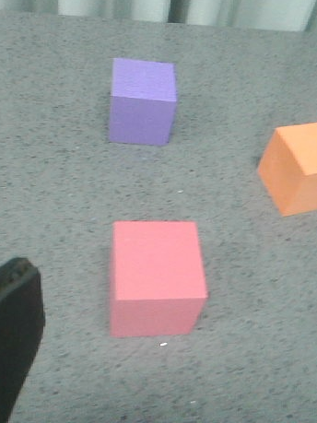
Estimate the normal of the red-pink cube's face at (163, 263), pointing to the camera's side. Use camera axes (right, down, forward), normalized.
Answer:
(0.13, -0.58, -0.80)
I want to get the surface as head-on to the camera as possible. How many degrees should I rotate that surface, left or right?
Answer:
Turn it 9° left
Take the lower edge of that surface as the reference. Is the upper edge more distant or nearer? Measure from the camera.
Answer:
More distant
